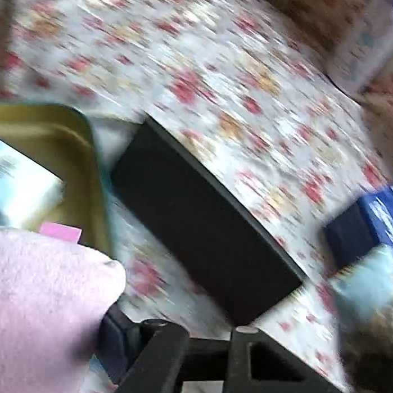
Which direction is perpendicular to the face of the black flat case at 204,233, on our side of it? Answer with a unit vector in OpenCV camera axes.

x=-0.40, y=0.31, z=-0.86

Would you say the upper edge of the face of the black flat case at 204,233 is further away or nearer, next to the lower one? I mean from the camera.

nearer

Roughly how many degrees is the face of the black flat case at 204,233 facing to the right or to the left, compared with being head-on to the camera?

to the left by 25 deg

